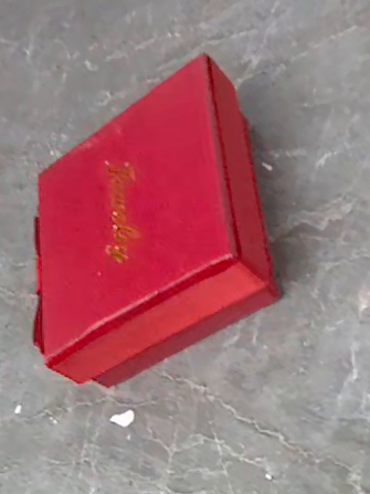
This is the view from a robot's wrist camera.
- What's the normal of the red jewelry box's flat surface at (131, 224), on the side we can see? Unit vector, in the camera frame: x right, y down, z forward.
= (-0.59, -0.45, -0.67)
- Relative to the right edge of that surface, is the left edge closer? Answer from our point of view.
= no
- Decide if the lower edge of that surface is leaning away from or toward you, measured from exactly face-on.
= toward
